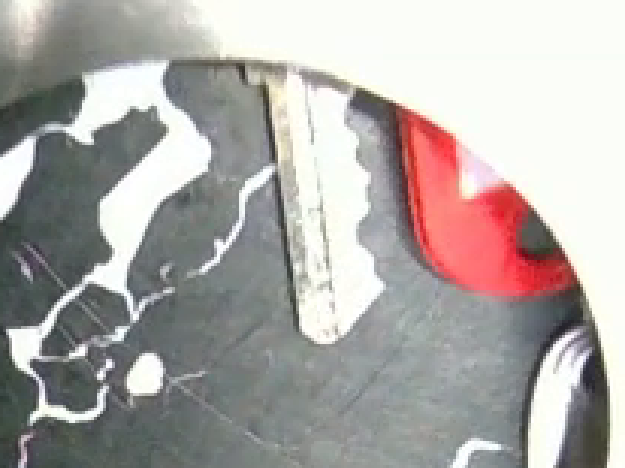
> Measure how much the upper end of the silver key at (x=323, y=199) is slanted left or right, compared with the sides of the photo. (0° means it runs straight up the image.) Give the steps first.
Ends: upper (x=301, y=51); lower (x=343, y=341)
Result: left by 8°
